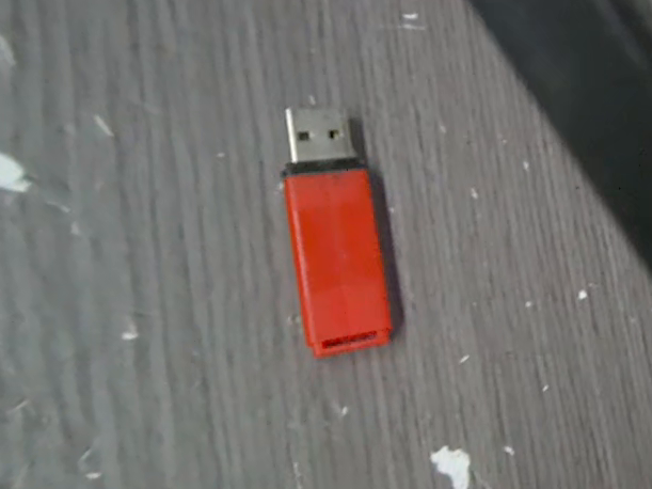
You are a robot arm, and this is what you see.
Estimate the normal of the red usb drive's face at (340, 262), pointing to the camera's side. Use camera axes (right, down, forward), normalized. x=-0.01, y=-0.20, z=-0.98
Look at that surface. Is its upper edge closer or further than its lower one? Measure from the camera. Further.
